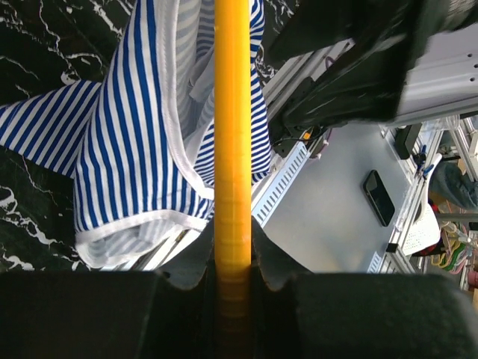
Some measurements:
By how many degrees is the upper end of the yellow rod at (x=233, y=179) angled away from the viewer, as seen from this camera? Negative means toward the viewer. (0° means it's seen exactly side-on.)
3
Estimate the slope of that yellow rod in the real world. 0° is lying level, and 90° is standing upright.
3°
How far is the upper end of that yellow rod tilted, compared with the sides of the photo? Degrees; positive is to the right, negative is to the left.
-1
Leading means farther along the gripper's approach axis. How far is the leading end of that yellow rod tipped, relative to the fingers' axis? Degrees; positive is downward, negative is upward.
-39
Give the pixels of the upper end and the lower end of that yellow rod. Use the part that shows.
(x=231, y=0) and (x=234, y=355)
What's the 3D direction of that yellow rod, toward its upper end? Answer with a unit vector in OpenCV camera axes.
(-0.01, -1.00, 0.04)
